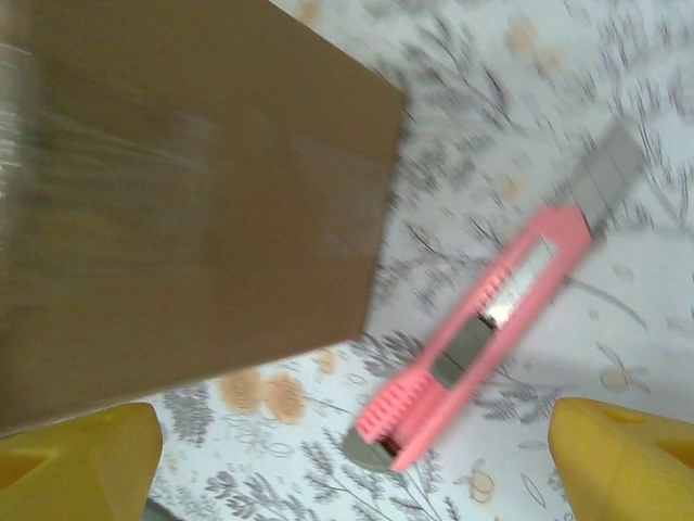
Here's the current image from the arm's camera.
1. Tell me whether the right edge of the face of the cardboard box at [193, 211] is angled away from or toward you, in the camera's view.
Away.
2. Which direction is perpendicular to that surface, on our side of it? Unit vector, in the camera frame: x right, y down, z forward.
(0.80, 0.19, -0.57)
